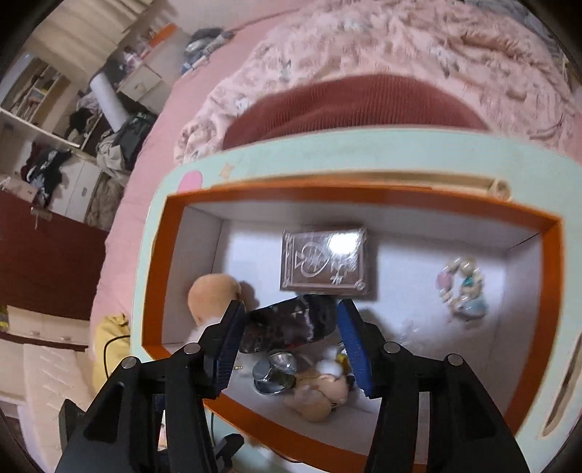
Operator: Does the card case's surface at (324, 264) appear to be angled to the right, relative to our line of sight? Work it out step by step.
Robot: Normal (right, down, forward): (-0.51, -0.27, -0.82)
Result: no
